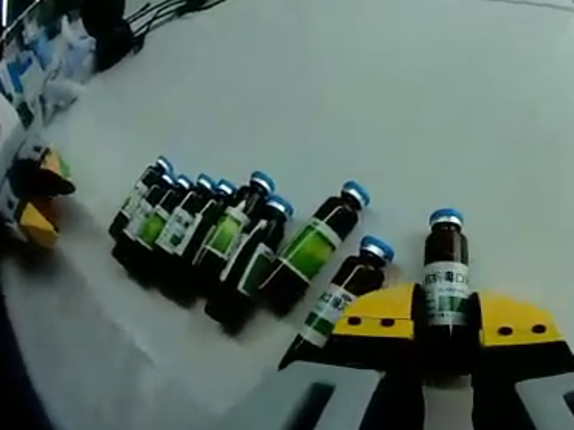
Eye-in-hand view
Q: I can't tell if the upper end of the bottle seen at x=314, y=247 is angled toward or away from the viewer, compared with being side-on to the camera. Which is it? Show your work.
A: Ends: upper x=362, y=187; lower x=268, y=306
Axis, lower to upper (right, down, forward): (0.66, -0.73, 0.19)
Result: away from the viewer
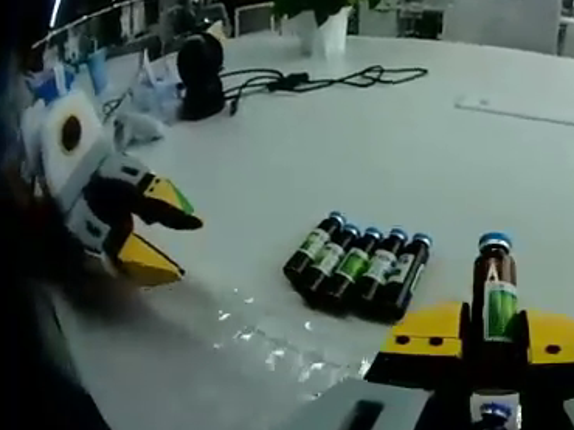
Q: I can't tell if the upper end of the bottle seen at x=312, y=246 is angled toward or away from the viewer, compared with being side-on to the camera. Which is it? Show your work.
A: Ends: upper x=340, y=213; lower x=286, y=279
Axis, lower to upper (right, down, forward): (0.64, -0.59, 0.49)
Result: away from the viewer
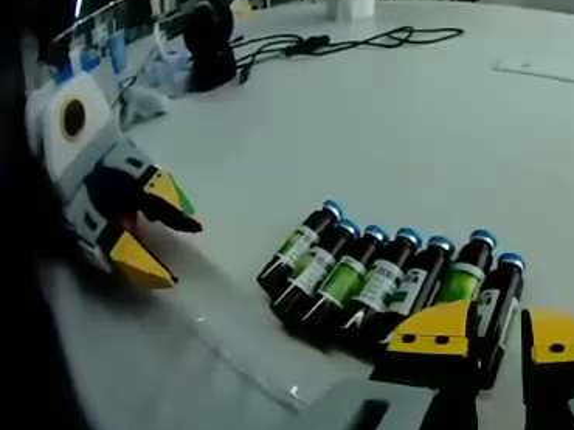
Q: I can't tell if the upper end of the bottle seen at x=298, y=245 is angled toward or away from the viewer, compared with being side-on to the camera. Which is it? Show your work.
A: Ends: upper x=335, y=202; lower x=262, y=289
Axis, lower to upper (right, down, forward): (0.67, -0.64, 0.38)
Result: away from the viewer
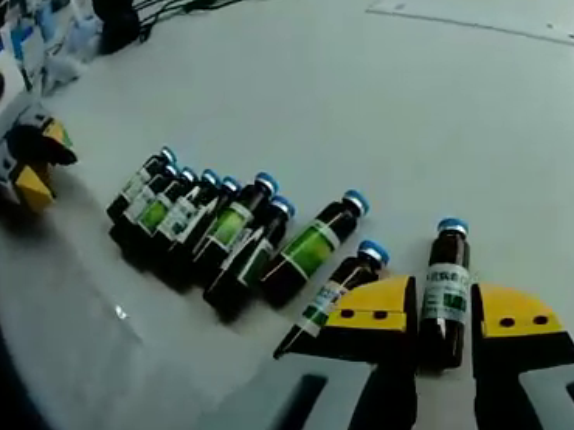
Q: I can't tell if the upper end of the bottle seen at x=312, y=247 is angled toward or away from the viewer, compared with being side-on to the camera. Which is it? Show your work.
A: Ends: upper x=362, y=196; lower x=264, y=297
Axis, lower to upper (right, down, forward): (0.72, -0.65, 0.25)
Result: away from the viewer
